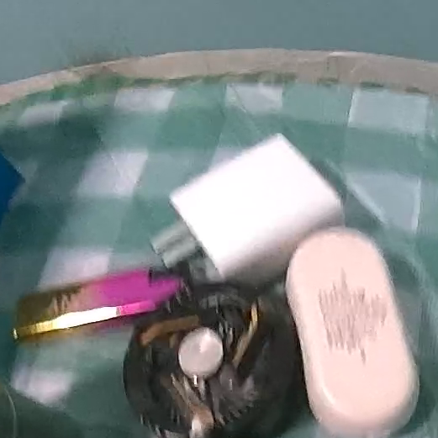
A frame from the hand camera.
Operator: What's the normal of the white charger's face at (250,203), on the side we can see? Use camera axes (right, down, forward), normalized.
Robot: x=-0.25, y=-0.58, z=-0.78
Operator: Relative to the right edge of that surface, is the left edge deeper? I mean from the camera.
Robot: Yes
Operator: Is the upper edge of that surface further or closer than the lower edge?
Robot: Further
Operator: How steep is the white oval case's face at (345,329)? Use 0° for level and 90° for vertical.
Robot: 2°
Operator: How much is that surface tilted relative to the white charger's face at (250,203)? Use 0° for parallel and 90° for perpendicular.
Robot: 1°
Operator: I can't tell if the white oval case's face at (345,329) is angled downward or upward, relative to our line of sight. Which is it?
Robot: Upward
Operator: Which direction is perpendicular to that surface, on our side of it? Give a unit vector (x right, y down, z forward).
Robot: x=-0.23, y=-0.59, z=-0.78
